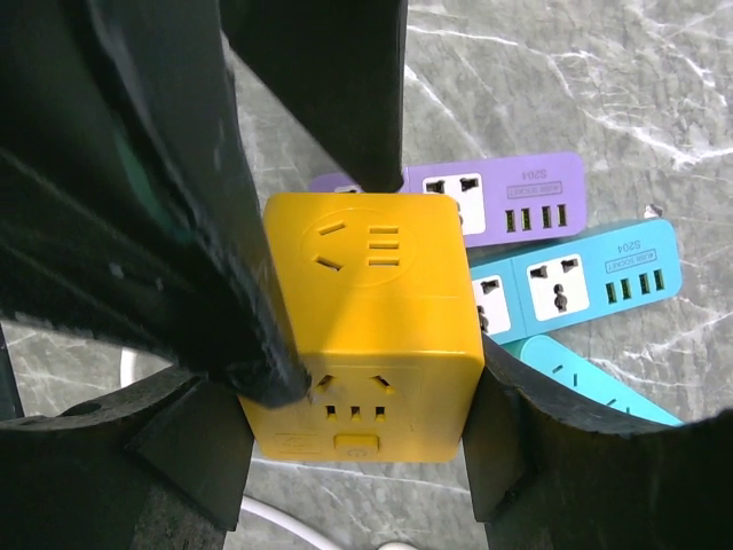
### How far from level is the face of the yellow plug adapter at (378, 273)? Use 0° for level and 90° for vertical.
49 degrees

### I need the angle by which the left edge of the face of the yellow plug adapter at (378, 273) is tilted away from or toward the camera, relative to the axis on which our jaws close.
0 degrees

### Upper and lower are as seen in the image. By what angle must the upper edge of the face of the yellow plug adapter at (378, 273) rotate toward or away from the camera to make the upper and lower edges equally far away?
Turn it 43 degrees toward the camera

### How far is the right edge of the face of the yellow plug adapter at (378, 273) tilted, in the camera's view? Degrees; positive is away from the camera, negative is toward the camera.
0

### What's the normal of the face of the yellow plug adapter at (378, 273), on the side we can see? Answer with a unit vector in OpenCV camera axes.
x=-0.02, y=-0.68, z=-0.73

